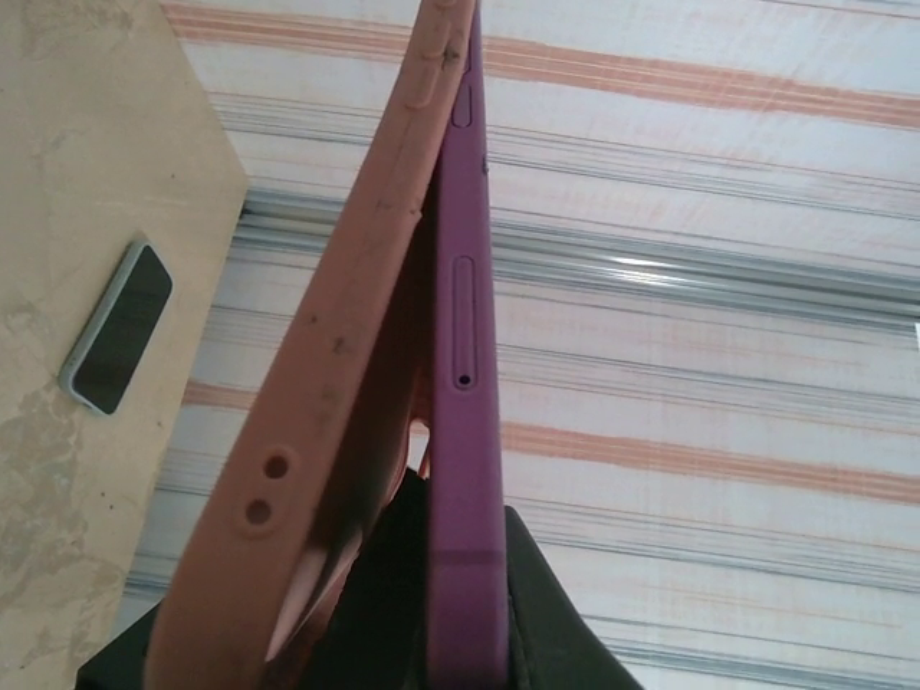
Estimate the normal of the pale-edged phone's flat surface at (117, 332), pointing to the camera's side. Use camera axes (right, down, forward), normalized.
x=0.99, y=0.14, z=-0.02

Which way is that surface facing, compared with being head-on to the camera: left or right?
Right.

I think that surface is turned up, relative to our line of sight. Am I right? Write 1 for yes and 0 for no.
0

